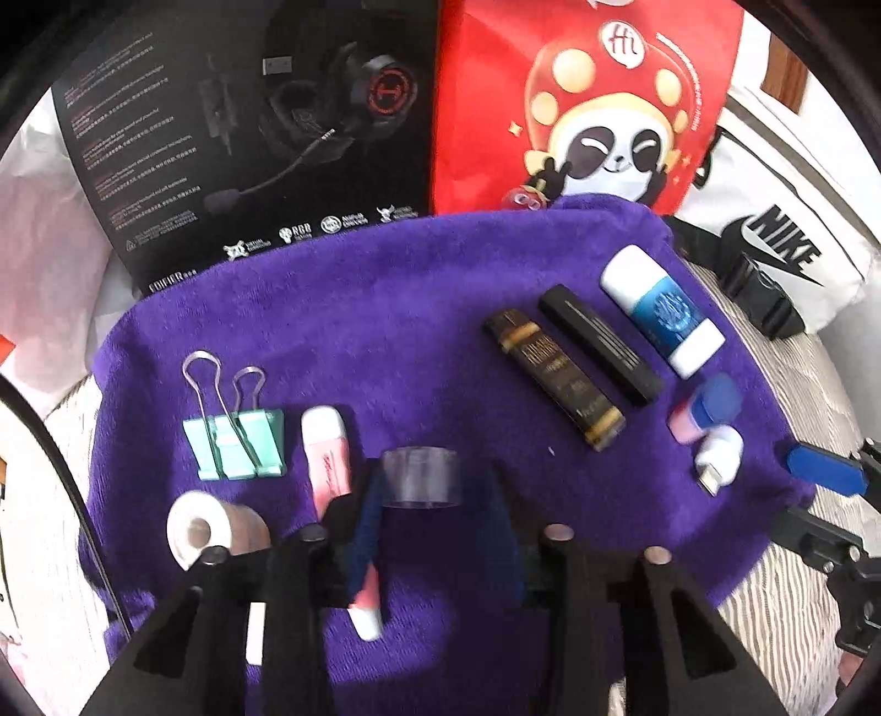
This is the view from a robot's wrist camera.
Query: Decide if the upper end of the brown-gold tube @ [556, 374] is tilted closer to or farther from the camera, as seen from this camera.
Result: Farther
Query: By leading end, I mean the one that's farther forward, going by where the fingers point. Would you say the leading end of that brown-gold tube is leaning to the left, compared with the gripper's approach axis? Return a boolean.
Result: True
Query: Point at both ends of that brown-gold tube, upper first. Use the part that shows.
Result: [495, 311] and [614, 439]
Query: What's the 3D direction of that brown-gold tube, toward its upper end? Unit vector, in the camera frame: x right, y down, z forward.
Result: [-0.59, -0.69, 0.42]
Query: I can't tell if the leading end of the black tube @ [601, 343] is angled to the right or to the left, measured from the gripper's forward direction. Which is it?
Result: Left
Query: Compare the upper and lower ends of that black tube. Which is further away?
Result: Upper
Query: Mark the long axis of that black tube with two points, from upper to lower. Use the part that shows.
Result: [546, 290] and [652, 401]
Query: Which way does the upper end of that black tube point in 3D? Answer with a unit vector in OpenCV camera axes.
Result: [-0.58, -0.70, 0.42]
